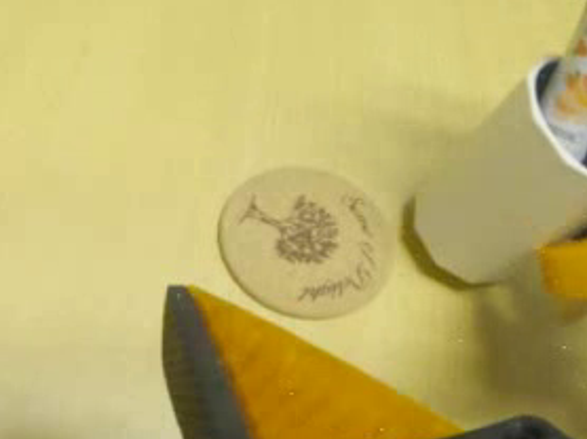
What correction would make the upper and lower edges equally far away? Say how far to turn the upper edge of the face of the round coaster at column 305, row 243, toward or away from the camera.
Turn it toward the camera by 29 deg.
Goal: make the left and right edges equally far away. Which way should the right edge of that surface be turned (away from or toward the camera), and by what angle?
Turn it toward the camera by 25 deg.
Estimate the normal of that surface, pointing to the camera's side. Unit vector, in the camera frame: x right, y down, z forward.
[0.35, -0.48, -0.80]
